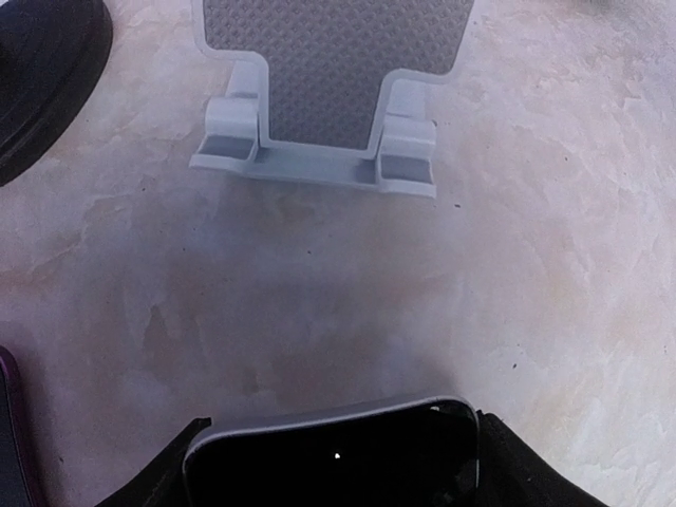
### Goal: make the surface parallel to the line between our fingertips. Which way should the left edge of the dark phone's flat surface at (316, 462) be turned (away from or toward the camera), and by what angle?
turn it 8 deg away from the camera

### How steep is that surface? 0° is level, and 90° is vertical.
6 deg

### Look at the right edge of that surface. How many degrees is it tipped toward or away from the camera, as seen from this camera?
4 deg away from the camera

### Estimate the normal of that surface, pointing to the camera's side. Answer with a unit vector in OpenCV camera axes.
(0.13, -0.12, -0.99)

